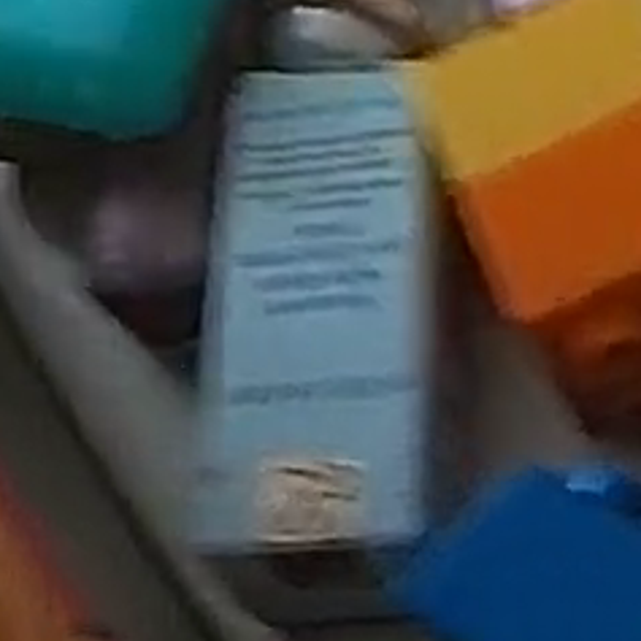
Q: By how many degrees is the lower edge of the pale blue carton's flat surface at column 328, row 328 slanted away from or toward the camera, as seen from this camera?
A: toward the camera by 27 degrees
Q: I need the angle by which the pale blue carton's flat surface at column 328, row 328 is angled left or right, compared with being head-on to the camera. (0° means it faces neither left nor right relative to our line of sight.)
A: left by 18 degrees
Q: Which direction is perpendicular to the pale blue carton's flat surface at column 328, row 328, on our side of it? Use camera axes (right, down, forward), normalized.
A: (-0.28, -0.44, -0.86)
